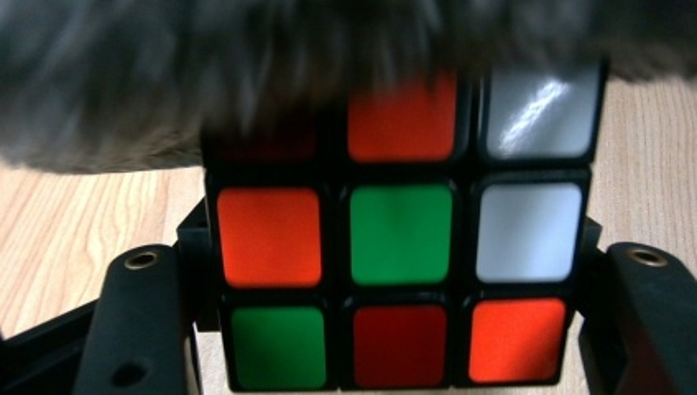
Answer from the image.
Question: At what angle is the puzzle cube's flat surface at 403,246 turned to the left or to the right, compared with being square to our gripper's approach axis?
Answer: To the left by 1 degree

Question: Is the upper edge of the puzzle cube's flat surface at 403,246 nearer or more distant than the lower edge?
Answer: Nearer

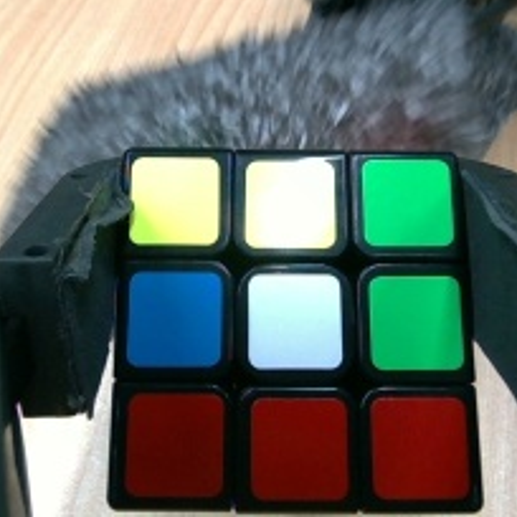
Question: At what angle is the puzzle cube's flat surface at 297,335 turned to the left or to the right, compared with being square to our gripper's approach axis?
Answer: 0 degrees

